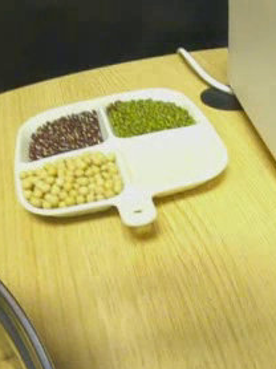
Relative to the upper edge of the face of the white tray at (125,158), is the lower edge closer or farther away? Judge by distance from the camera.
closer
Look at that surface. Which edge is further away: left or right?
left
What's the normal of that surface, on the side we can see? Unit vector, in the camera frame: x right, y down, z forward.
[-0.15, -0.76, -0.63]
